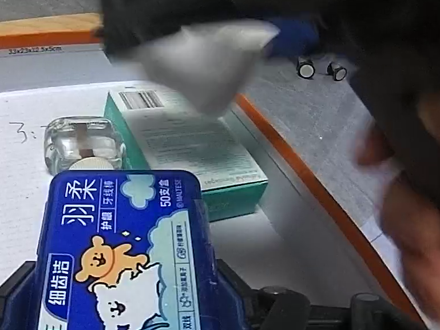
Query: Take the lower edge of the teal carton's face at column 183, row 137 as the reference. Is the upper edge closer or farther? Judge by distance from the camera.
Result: Farther
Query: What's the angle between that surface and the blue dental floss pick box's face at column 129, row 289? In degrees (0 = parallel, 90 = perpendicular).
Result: 11°
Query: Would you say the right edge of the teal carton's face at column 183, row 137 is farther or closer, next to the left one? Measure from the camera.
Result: Farther
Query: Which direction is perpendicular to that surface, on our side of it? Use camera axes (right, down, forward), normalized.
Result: x=0.31, y=-0.71, z=-0.63
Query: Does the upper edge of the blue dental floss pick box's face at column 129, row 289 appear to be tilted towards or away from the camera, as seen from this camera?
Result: Away
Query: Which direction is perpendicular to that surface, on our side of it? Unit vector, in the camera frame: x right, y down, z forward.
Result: x=0.13, y=-0.75, z=-0.65
